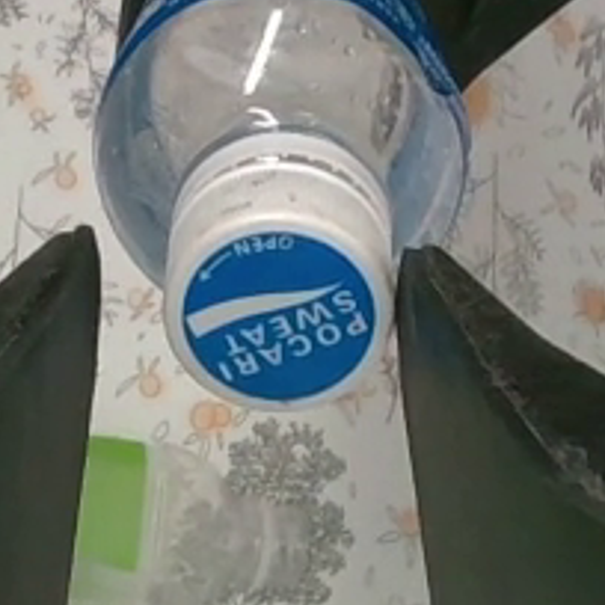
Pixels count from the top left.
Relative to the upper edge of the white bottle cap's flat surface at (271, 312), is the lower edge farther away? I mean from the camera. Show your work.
Normal (right, down, forward): [0.00, 0.48, -0.87]
Result: Yep
